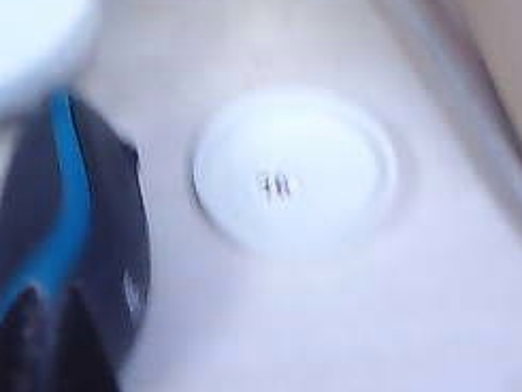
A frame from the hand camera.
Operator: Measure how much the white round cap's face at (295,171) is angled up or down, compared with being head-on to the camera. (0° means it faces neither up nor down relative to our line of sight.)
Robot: 37 degrees up
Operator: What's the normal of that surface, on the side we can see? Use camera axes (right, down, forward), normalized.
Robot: [-0.01, -0.59, -0.81]
